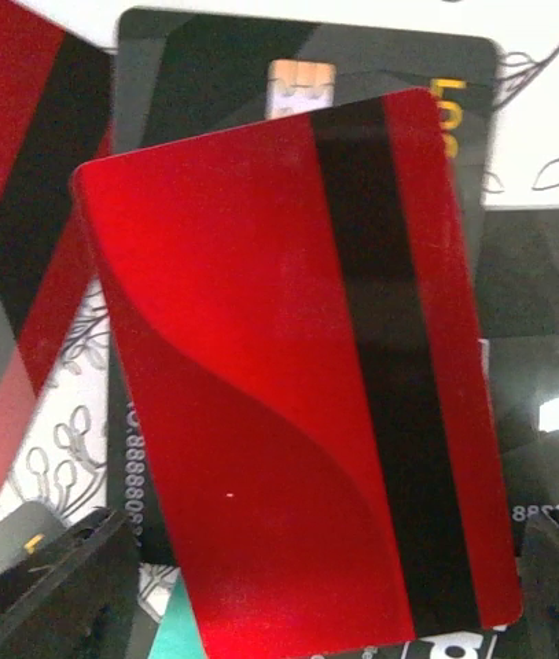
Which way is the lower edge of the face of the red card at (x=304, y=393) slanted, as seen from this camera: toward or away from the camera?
Away
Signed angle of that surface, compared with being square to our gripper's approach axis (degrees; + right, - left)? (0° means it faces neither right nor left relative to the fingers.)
-2
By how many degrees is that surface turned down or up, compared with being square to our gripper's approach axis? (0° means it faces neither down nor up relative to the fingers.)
15 degrees up
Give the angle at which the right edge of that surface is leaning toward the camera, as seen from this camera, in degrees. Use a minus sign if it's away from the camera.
5
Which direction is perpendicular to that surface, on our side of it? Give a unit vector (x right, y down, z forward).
x=-0.12, y=0.18, z=-0.98
